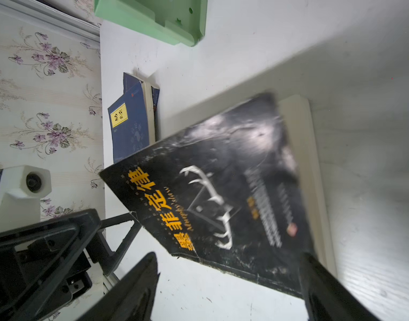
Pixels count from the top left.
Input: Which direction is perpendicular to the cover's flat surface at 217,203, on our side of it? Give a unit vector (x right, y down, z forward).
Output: [-0.55, 0.45, -0.71]
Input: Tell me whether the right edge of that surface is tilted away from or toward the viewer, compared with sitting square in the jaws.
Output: toward the viewer
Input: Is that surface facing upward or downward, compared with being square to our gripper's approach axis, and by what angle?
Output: downward by 3 deg
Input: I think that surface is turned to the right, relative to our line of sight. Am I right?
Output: no
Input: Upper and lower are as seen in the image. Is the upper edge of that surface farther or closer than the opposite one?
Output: closer
